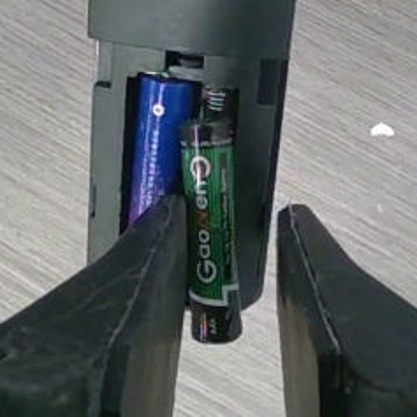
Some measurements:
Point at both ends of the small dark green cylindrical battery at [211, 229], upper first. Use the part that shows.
[208, 120] and [214, 342]
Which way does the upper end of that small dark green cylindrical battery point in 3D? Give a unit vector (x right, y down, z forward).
(-0.03, -0.96, -0.27)
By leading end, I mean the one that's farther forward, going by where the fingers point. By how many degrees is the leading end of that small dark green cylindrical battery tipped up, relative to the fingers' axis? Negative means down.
49
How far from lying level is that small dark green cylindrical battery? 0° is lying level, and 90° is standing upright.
3 degrees.
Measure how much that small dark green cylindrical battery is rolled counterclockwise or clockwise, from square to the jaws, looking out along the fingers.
2 degrees counterclockwise.
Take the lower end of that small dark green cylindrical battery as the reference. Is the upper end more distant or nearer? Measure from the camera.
Nearer.
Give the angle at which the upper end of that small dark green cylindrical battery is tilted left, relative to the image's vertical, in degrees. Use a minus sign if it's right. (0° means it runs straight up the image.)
1
